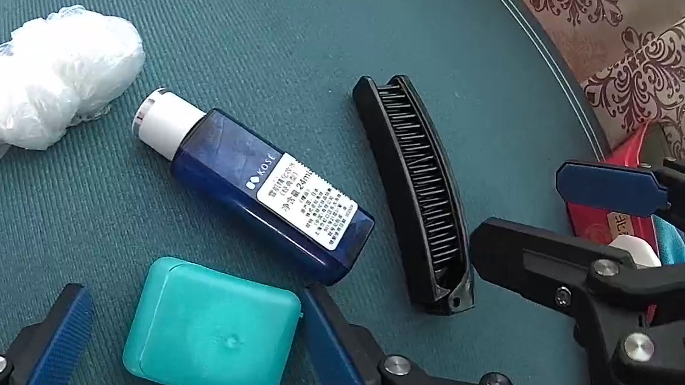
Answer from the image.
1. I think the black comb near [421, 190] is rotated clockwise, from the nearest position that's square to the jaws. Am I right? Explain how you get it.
Ends: upper [378, 70]; lower [447, 315]
Axis, lower to upper (right, down, forward): x=-0.24, y=-0.95, z=0.21
Fingers: x=-0.39, y=-0.26, z=0.88
Result: No.
